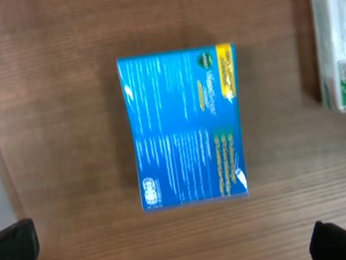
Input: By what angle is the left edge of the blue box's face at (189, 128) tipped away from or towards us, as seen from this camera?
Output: 6° towards us
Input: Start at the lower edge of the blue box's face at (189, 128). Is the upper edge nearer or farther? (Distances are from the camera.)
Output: nearer
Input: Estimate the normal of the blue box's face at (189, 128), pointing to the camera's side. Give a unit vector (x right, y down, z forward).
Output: (0.04, 0.17, -0.98)
